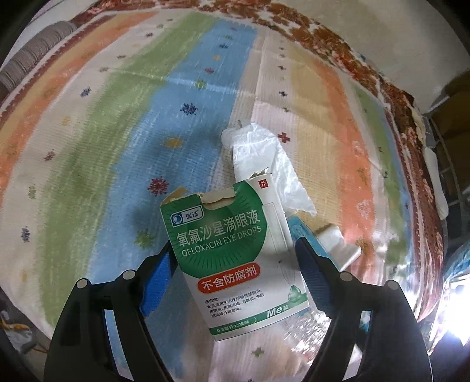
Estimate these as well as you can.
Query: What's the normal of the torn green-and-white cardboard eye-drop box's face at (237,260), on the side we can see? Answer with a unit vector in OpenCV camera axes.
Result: x=0.14, y=-0.16, z=-0.98
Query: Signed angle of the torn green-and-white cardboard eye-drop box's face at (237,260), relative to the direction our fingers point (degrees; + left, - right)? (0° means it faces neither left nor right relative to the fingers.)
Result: -9
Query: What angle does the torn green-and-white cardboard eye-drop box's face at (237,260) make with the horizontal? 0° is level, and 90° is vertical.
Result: 12°
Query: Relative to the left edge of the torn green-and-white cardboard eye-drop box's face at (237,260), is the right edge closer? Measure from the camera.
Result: No
